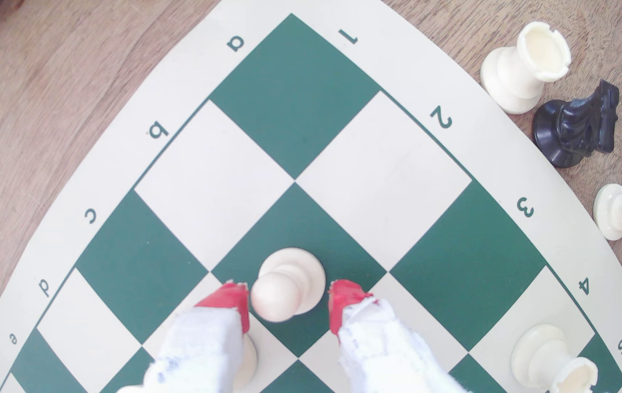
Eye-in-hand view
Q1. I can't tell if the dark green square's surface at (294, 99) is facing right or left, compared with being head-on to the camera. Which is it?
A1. Left

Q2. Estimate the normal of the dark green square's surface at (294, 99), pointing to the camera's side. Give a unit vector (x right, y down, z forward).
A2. (-0.11, -0.03, -0.99)

